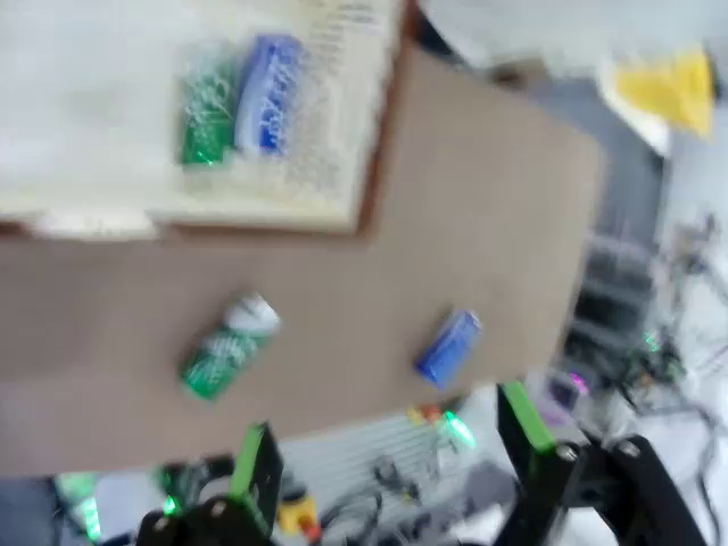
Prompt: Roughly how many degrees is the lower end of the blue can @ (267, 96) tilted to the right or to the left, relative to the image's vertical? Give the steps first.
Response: Ends: lower (258, 159); upper (278, 33)
Result: To the left by 9°

